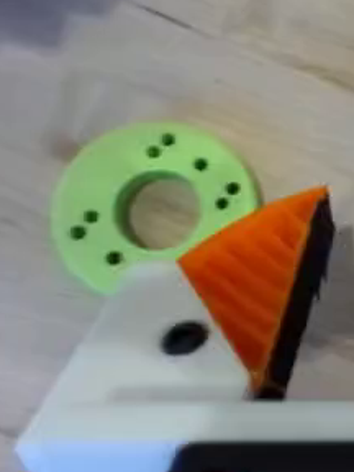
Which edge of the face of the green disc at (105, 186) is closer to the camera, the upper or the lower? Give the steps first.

Normal (right, down, forward): [-0.16, -0.09, -0.98]
Result: lower

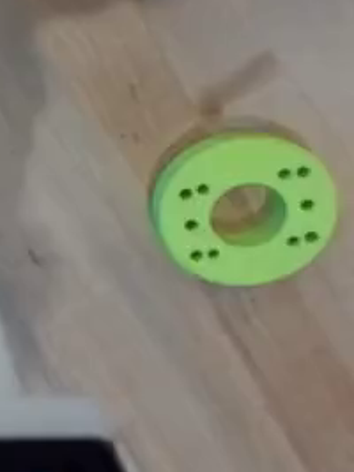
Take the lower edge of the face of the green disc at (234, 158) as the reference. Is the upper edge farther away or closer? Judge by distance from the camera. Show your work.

Normal (right, down, forward): [0.28, 0.37, -0.89]
Result: closer

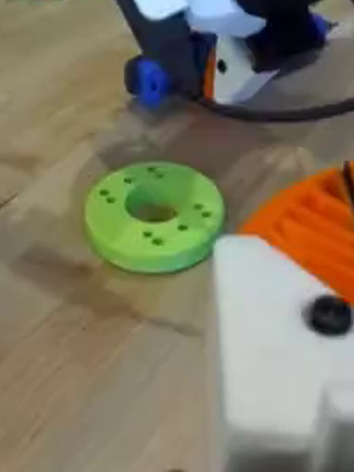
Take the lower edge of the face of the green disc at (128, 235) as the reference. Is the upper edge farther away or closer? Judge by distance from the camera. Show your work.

Normal (right, down, forward): [-0.01, -0.70, -0.71]
Result: farther away

